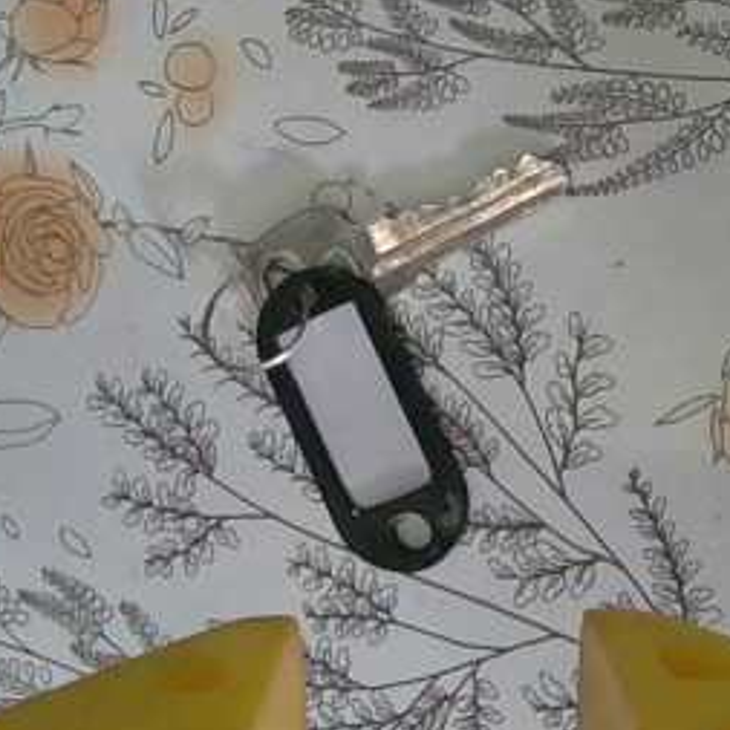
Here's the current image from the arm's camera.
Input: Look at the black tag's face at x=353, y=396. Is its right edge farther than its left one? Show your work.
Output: Normal (right, down, forward): [-0.32, 0.15, -0.94]
Result: Nope.
